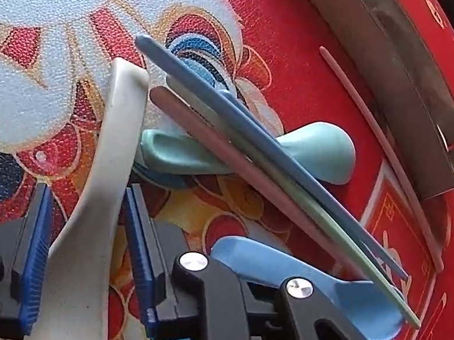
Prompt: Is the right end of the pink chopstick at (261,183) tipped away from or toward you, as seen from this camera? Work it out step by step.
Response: Ends: right (363,279); left (151,88)
Axis, left to right (right, down, forward): (0.71, 0.60, 0.36)
Result: away

